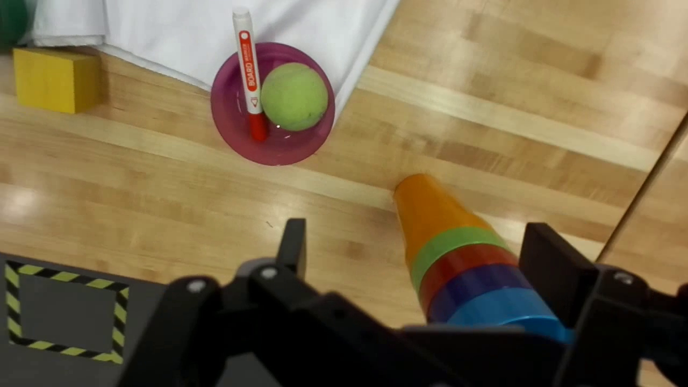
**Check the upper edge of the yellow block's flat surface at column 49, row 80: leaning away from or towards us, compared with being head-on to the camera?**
towards us

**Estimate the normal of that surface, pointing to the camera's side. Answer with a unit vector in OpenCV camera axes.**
x=0.07, y=0.39, z=-0.92

